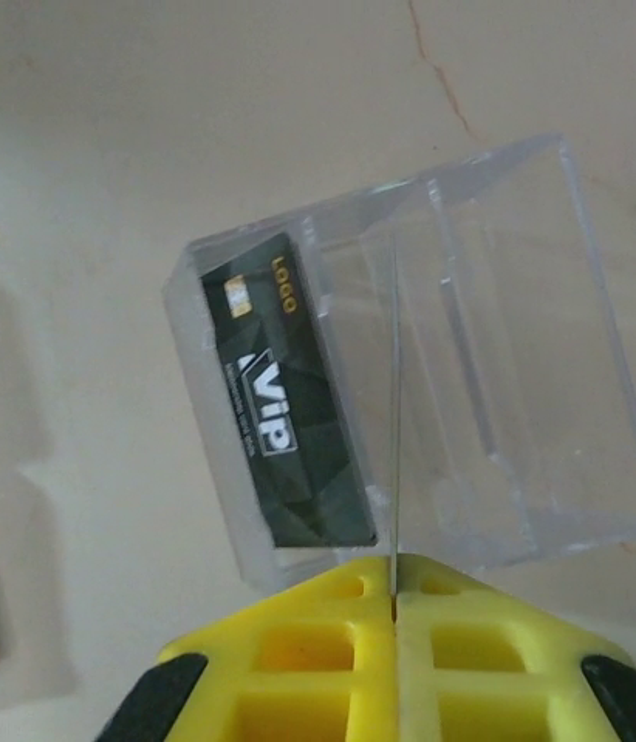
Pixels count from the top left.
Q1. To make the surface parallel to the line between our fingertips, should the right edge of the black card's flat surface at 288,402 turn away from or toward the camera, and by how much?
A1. Turn it away from the camera by 33°.

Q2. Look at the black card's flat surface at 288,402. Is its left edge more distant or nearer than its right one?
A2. More distant.

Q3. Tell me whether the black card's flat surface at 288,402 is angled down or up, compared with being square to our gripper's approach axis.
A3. Up.

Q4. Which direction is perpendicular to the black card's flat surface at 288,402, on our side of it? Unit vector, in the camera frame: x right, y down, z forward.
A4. [-0.65, 0.13, -0.75]

